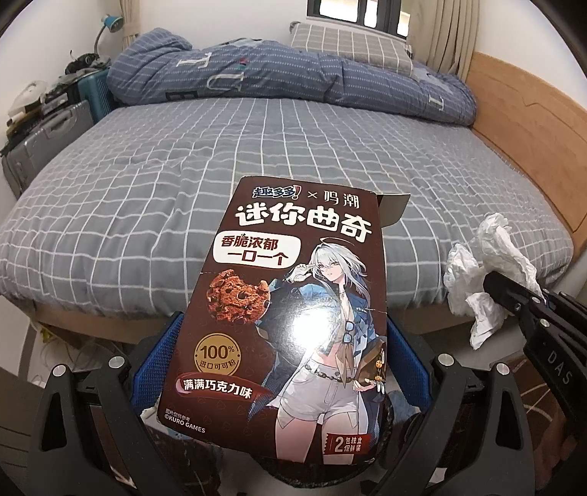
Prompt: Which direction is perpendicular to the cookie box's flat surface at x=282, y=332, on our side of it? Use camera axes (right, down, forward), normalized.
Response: [0.03, -0.59, -0.81]

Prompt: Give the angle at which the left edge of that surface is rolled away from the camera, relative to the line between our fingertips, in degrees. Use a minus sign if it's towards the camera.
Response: 2

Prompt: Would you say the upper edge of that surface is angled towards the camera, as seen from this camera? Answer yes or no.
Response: No

